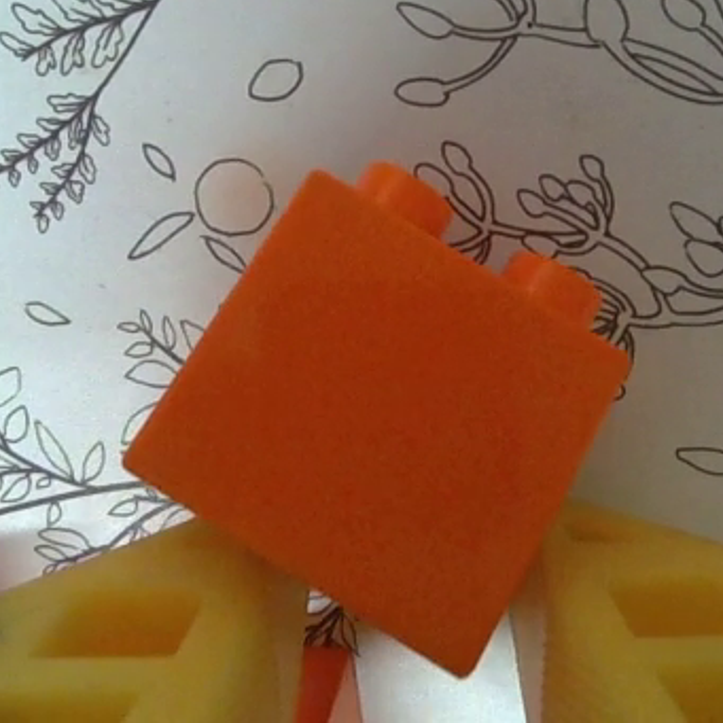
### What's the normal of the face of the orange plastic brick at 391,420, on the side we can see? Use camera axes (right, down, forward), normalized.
[0.00, 0.12, -0.99]

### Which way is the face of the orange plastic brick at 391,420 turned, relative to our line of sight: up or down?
down

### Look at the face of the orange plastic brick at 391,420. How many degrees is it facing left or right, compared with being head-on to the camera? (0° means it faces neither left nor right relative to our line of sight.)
2° right

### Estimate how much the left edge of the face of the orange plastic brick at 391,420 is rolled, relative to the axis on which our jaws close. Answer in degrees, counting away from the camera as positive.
-2

